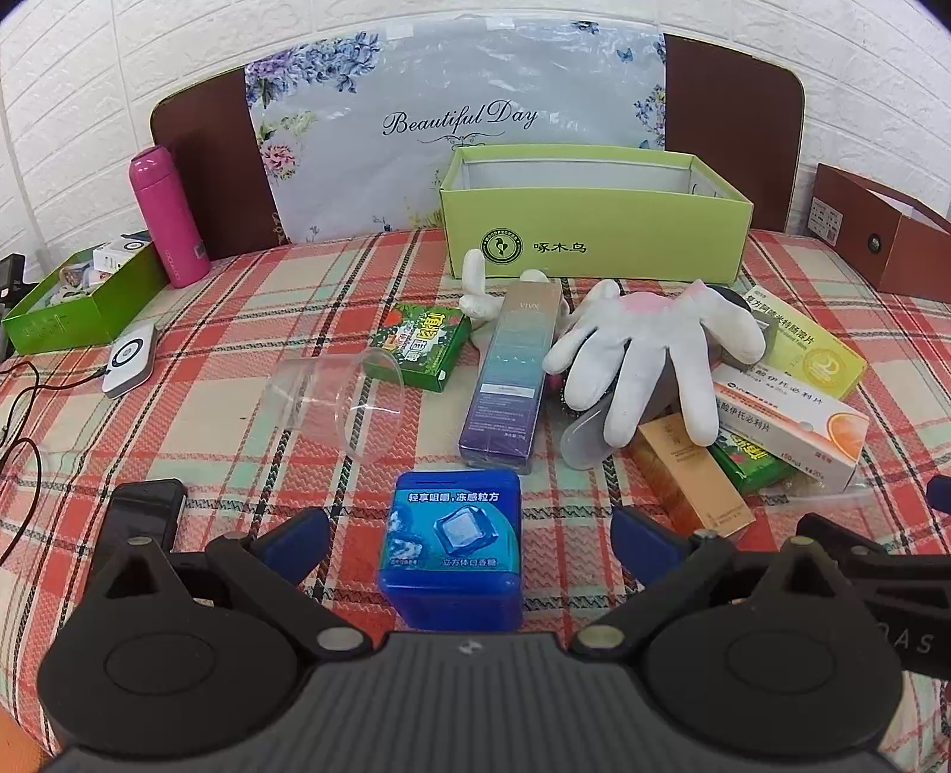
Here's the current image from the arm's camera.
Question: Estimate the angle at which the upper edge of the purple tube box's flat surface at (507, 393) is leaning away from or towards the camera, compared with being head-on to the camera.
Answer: away by 37°

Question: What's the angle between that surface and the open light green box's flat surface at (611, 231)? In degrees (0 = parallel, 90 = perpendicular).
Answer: 84°

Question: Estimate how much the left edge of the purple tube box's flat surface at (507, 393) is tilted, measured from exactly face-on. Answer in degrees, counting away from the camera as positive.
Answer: 7

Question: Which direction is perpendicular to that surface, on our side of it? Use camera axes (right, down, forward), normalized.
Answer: x=-0.15, y=-0.61, z=-0.78

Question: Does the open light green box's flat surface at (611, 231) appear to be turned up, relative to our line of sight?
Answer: no

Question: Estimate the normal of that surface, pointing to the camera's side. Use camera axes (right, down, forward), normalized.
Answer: x=-0.06, y=0.72, z=-0.69

